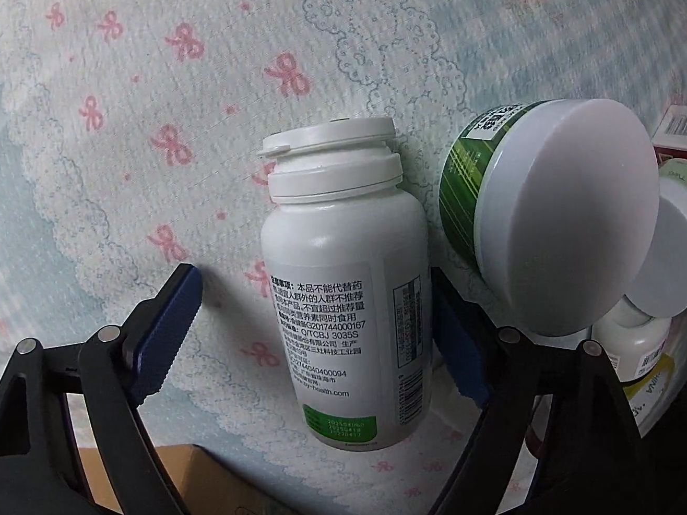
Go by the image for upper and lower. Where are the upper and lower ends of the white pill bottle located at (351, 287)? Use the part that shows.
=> (328, 120) and (369, 451)
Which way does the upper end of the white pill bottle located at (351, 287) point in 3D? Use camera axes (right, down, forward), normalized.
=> [-0.13, -0.96, -0.25]
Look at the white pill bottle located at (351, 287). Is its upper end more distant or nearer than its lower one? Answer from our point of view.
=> nearer
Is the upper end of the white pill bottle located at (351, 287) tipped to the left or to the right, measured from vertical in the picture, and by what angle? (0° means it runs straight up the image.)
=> left by 7°
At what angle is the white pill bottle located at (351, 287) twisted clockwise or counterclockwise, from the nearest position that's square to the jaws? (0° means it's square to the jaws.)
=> CCW by 9°
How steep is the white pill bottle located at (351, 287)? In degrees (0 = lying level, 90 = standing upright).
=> 7°
